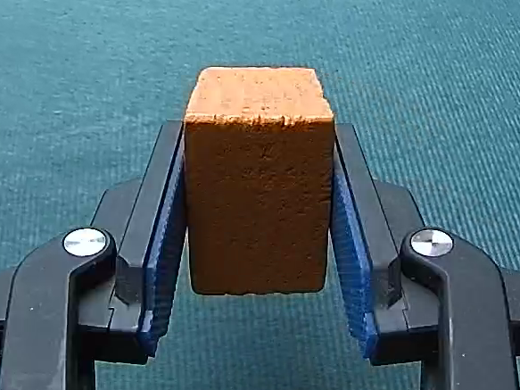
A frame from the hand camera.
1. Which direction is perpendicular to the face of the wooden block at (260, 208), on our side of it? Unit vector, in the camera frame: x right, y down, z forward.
(0.02, 0.51, -0.86)
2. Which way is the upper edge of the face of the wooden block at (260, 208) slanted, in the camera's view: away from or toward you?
Toward me
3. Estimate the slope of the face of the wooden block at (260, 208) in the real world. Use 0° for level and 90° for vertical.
56 deg
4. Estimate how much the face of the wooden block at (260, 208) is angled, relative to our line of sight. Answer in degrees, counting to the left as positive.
-1
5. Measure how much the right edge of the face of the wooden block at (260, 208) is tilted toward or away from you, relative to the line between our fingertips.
0 deg
